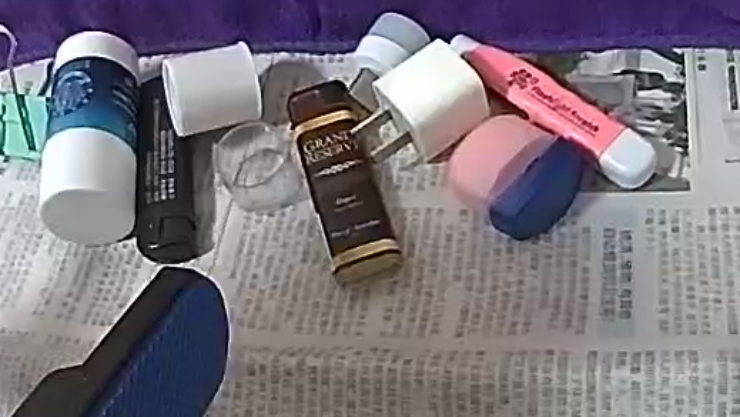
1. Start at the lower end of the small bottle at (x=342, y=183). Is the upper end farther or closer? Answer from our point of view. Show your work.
Ends: upper (x=310, y=86); lower (x=376, y=278)
Axis, lower to upper (right, down, forward): (-0.28, -0.78, 0.55)
Result: farther
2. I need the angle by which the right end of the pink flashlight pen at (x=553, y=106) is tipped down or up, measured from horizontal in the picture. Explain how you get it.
Ends: right (x=655, y=174); left (x=451, y=37)
Result: down by 34 deg
